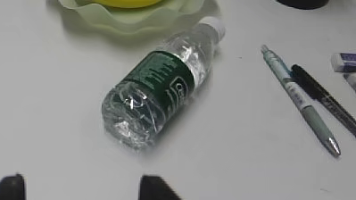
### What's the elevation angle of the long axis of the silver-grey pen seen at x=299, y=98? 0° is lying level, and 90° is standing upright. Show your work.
Ends: upper x=263, y=45; lower x=338, y=156
Axis, lower to upper (right, down, forward): x=-0.30, y=-0.74, z=0.60
Up: x=0.16, y=-0.65, z=-0.75
Result: 1 deg

